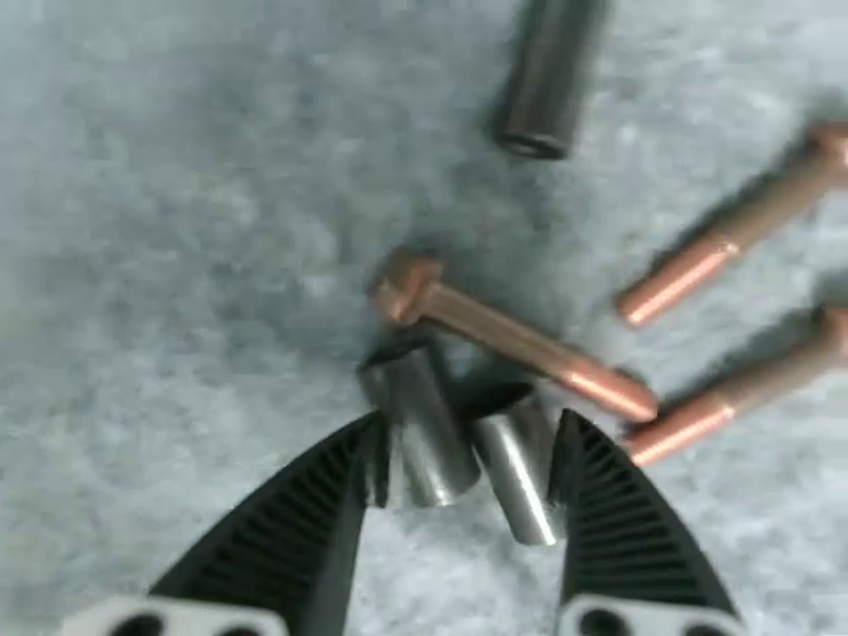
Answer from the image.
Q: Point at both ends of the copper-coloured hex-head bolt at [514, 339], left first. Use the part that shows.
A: [381, 271] and [657, 412]
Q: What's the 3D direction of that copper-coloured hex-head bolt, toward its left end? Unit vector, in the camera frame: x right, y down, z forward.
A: [-0.86, -0.43, -0.27]
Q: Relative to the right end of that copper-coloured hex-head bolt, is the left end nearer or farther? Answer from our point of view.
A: nearer
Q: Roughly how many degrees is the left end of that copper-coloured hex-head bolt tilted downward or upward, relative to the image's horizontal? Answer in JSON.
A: {"direction": "up", "degrees": 27}
